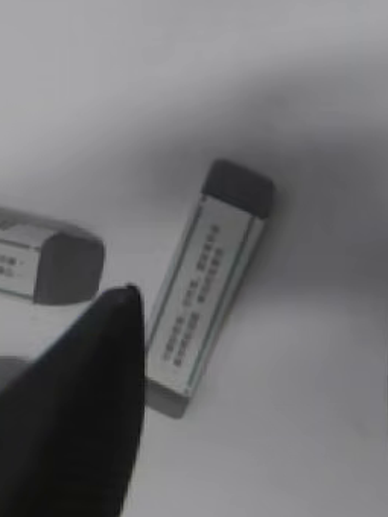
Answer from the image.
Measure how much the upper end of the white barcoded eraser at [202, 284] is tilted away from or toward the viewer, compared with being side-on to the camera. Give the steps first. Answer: Ends: upper [245, 167]; lower [156, 410]
Axis, lower to upper (right, down, forward): x=0.32, y=-0.89, z=-0.33
Result: toward the viewer by 22°
